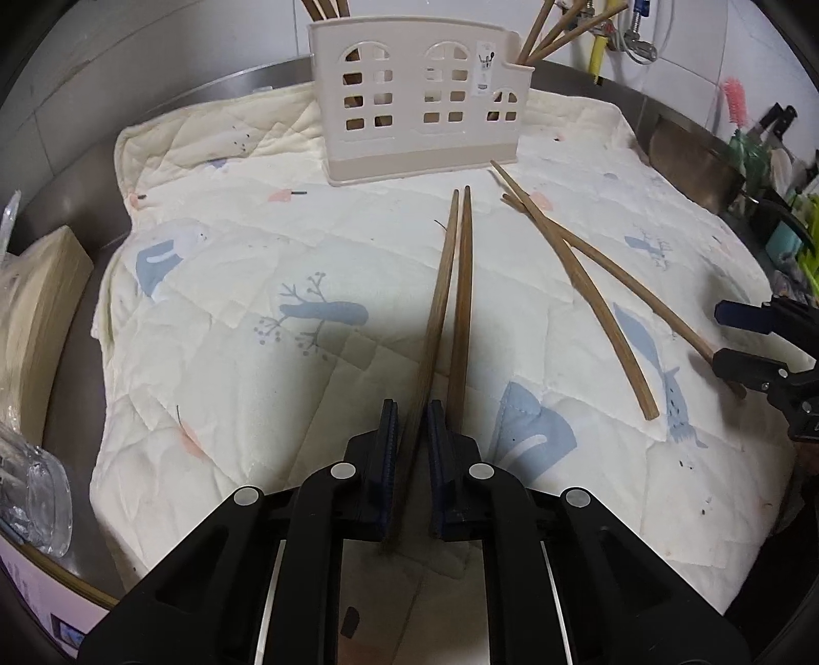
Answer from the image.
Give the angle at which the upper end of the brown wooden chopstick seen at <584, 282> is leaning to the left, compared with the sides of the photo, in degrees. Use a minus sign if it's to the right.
32
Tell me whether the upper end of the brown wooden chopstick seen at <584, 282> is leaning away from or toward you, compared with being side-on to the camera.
Away from me
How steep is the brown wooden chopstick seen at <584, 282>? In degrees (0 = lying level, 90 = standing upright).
1°
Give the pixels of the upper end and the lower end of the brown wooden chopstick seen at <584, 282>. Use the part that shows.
<491, 160> and <653, 419>
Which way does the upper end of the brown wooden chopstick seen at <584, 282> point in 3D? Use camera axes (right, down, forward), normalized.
[-0.19, -0.82, 0.55]
